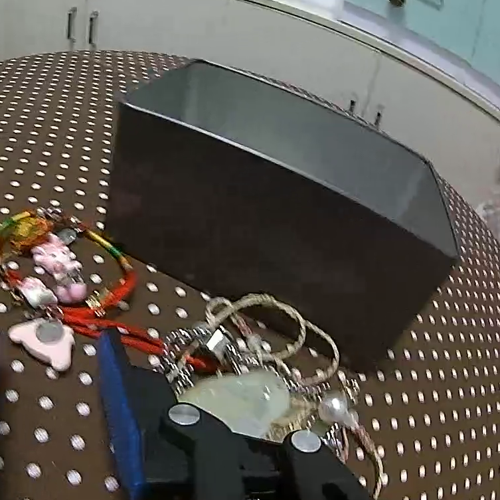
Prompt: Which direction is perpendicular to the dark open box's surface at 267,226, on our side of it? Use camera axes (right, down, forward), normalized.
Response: x=-0.26, y=0.54, z=-0.80

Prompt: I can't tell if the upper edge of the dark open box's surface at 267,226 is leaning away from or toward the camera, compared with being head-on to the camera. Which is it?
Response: toward

